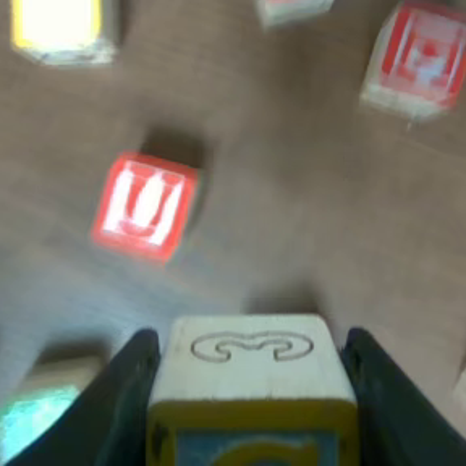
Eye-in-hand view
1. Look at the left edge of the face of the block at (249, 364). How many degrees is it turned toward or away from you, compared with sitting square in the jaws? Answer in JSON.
{"direction": "away", "degrees": 1}
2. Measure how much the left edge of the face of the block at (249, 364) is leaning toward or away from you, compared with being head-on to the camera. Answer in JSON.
{"direction": "none", "degrees": 0}
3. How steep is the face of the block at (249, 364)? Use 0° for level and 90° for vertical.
82 degrees
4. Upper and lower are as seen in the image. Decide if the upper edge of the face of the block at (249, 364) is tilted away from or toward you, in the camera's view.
away
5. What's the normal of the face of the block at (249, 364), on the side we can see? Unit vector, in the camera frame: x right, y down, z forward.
x=0.00, y=-0.98, z=-0.22
